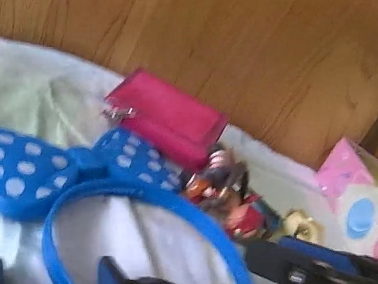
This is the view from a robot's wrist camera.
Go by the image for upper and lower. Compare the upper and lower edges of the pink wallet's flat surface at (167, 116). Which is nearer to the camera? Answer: Lower.
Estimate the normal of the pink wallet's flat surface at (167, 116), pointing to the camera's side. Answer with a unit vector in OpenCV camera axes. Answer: x=0.30, y=-0.66, z=-0.69
